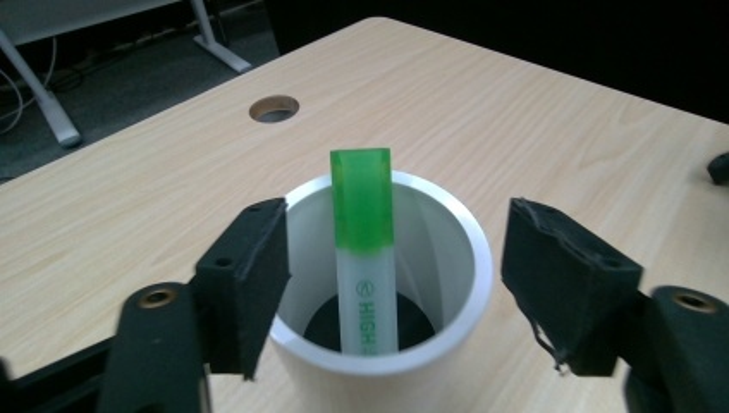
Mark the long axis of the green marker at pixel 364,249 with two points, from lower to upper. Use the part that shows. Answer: 371,354 and 358,149
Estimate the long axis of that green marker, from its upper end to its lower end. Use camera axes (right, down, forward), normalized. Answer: (0.06, 0.98, 0.19)
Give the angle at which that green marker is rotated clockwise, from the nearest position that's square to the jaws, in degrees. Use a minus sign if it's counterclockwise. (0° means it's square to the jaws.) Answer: -3
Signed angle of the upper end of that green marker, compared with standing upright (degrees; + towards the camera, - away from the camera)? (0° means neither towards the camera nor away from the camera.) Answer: -36
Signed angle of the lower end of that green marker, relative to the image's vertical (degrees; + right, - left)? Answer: 4
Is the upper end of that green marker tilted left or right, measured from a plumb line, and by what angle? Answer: Left by 2 degrees
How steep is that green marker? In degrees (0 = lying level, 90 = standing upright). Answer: 54 degrees
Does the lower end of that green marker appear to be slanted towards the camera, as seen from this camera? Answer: No
